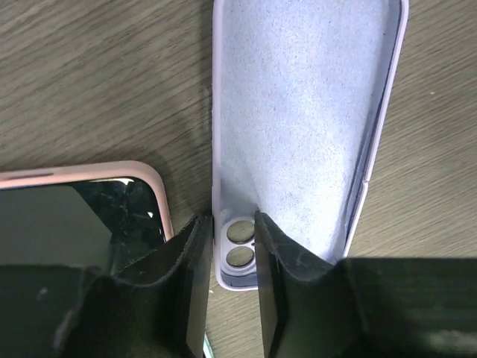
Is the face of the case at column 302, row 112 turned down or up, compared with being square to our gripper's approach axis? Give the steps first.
Normal (right, down, forward): x=0.14, y=0.44, z=-0.89
Fingers: x=-0.01, y=-0.77, z=0.64
Result: up
